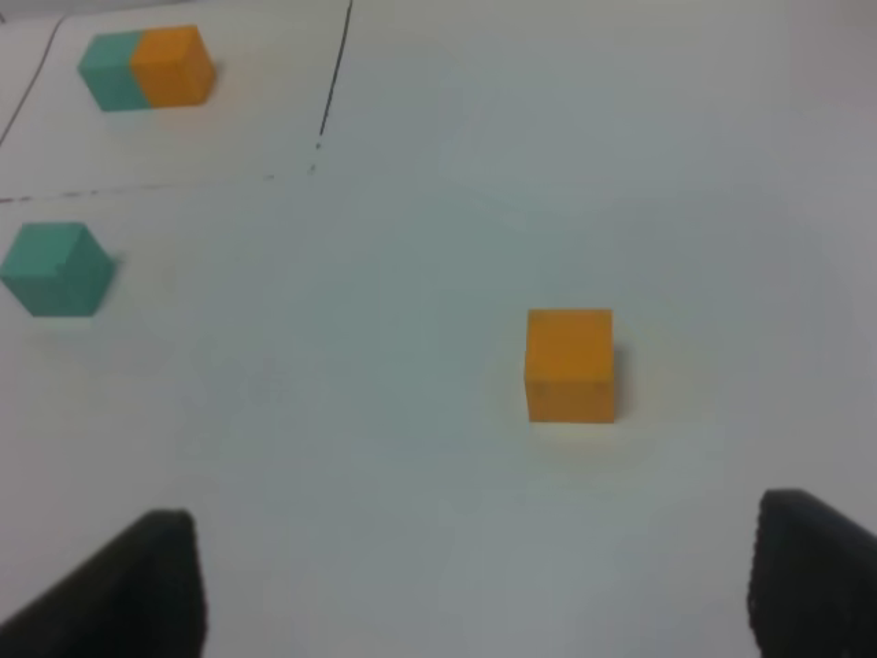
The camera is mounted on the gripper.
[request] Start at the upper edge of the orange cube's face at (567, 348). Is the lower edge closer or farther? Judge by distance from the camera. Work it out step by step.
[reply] Normal (right, down, forward): (-0.15, -0.62, -0.77)
Result: Closer
